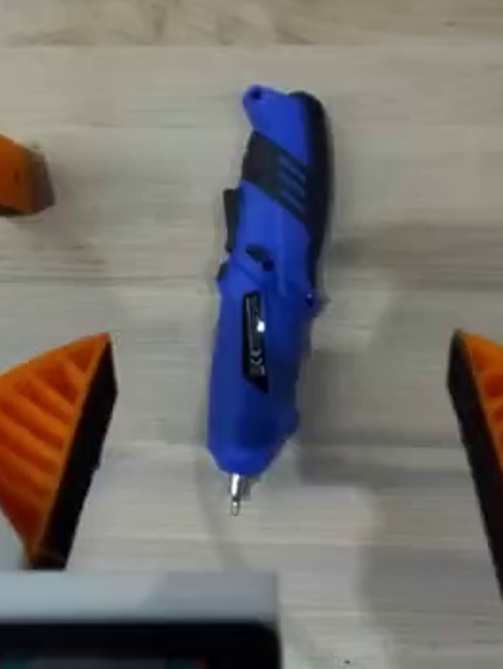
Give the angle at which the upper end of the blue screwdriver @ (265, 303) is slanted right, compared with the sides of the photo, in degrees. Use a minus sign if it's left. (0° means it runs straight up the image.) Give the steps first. Ends: upper (295, 90); lower (236, 513)
Result: 8
